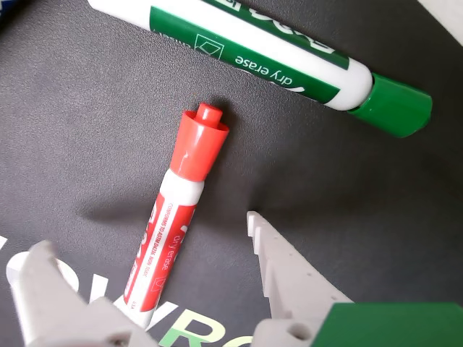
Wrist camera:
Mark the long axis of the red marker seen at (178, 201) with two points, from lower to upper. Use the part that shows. (132, 325) and (213, 107)
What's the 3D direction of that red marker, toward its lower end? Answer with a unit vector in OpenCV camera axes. x=-0.40, y=0.88, z=0.28
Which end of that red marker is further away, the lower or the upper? Lower
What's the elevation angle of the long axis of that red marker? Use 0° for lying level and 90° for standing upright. 1 degree
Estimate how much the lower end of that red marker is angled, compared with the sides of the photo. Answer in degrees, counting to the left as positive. 20
